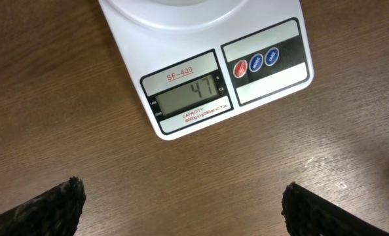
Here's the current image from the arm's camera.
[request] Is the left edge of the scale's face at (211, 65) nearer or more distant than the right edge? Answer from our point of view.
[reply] Nearer.
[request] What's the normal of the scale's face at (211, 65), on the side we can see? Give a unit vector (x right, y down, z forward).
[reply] x=0.10, y=0.26, z=-0.96
